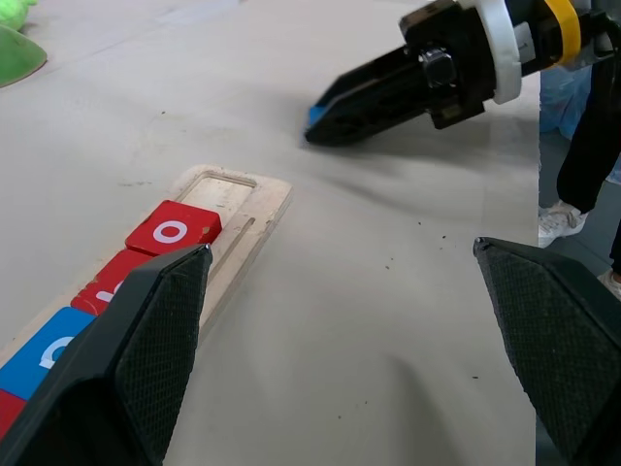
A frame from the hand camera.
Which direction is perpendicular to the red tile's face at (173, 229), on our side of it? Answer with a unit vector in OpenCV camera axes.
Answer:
x=0.01, y=-0.73, z=-0.69
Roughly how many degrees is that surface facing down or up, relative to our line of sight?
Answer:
up by 49°
